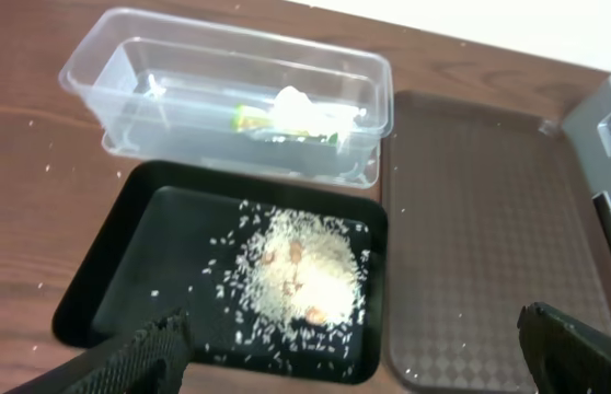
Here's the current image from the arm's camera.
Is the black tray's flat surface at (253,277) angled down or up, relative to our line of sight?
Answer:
up
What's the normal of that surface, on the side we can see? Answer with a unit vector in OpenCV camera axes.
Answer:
(0.06, -0.50, -0.86)
